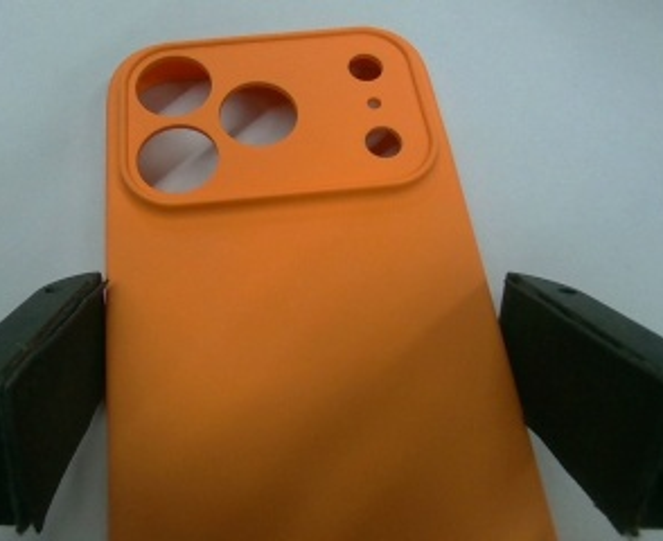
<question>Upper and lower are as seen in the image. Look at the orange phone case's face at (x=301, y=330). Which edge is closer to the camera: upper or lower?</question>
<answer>the lower edge</answer>
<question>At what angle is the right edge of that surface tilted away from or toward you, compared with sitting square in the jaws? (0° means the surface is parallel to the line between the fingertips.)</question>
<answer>0°</answer>
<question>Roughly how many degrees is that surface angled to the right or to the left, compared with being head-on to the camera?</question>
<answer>to the right by 6°</answer>
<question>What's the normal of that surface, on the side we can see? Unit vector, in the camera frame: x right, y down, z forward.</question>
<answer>(0.16, -0.29, -0.94)</answer>
